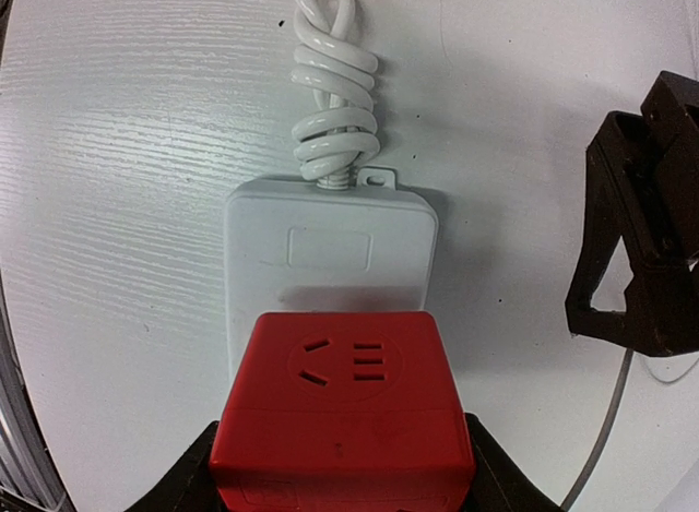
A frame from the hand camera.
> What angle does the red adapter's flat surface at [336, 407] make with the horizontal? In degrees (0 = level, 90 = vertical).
84°
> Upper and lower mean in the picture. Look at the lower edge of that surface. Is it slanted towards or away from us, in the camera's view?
towards us
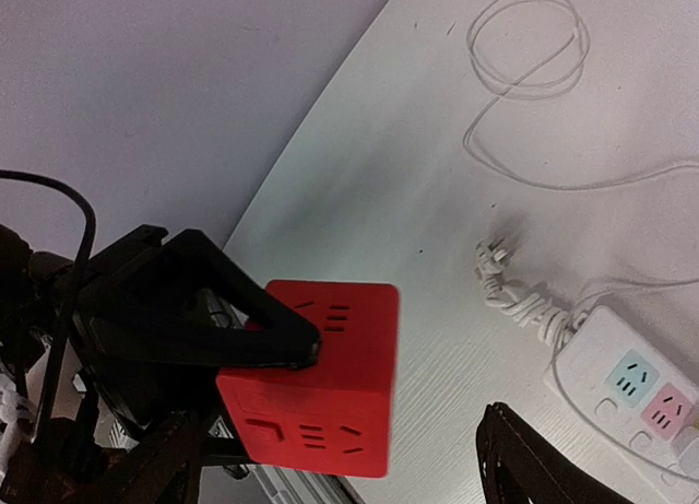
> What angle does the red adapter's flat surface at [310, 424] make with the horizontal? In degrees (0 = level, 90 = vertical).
49°
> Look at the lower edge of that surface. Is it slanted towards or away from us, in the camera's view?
away from us
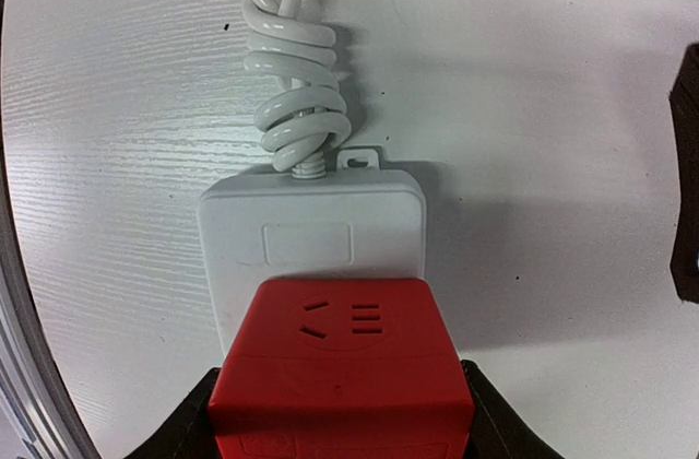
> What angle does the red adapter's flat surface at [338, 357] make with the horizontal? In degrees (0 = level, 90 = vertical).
89°
